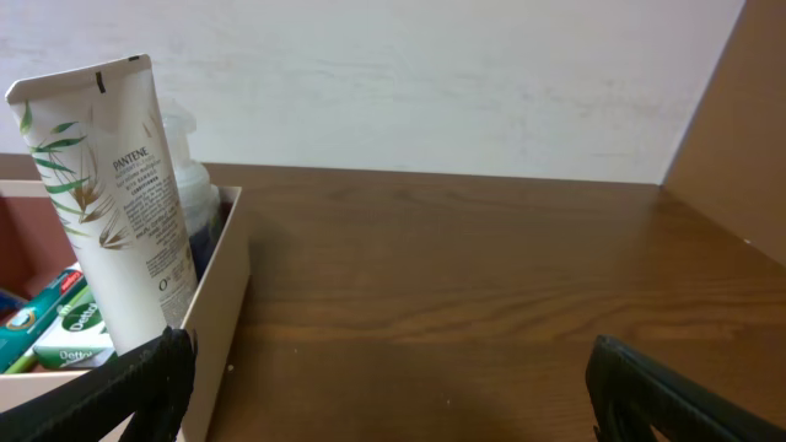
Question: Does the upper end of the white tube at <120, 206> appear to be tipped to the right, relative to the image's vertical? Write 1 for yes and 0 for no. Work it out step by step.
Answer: Ends: upper <77, 56>; lower <159, 340>
Result: 0

